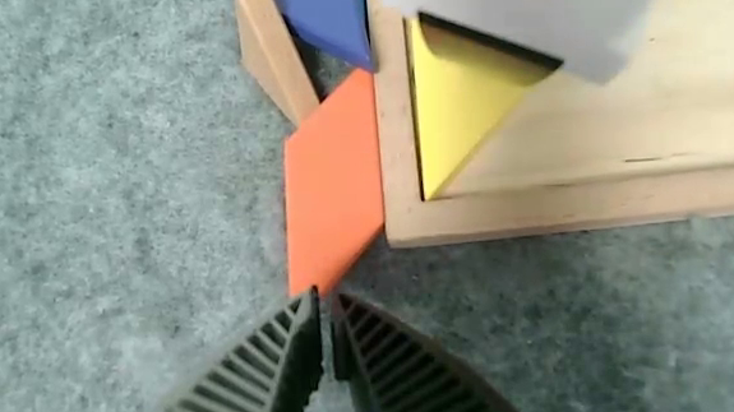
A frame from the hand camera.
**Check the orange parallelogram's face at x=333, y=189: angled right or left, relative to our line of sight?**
left

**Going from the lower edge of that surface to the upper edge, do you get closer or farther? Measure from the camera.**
farther

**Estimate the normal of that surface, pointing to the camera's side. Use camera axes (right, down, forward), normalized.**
x=-0.12, y=-0.19, z=-0.97

